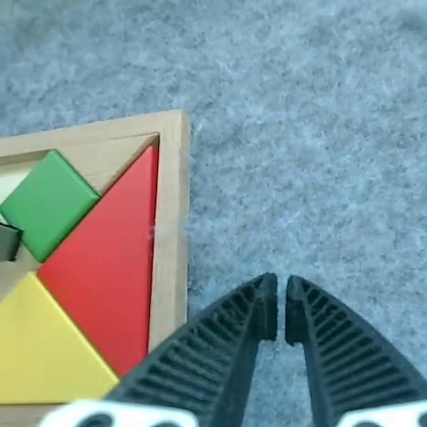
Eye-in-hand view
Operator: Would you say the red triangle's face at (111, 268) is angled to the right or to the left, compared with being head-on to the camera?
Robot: Left.
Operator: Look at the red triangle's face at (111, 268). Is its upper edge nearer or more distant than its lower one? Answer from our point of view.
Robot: More distant.
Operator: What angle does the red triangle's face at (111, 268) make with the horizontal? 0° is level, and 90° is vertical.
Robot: 0 degrees.
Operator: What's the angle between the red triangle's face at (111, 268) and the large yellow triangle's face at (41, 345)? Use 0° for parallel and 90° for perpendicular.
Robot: 1 degree.
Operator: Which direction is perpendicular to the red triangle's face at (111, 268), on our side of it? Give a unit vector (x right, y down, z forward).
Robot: [-0.40, -0.24, -0.88]
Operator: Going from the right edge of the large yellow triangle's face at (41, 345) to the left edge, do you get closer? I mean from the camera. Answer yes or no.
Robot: No.
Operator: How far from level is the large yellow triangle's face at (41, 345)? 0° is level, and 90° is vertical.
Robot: 1 degree.
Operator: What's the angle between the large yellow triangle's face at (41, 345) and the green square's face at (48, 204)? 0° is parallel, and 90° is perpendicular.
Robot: 1 degree.
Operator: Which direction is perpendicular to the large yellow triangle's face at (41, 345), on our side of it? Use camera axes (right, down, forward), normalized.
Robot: [-0.41, -0.23, -0.88]
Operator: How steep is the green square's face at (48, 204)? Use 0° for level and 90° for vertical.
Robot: 1 degree.
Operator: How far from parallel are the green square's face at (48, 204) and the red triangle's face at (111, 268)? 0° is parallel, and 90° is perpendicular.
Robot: 1 degree.
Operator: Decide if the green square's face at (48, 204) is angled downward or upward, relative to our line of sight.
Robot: Up.
